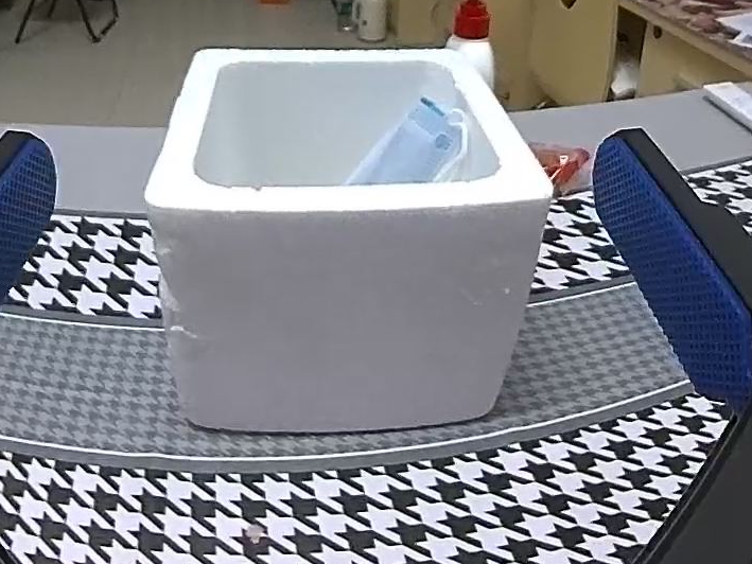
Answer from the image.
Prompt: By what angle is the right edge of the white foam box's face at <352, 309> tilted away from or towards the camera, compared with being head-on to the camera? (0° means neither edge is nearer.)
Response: away from the camera by 7°

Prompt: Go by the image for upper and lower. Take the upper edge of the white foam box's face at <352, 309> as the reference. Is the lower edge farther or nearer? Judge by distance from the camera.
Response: farther

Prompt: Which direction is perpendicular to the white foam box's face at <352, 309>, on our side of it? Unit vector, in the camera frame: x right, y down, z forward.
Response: (0.12, 0.66, -0.74)

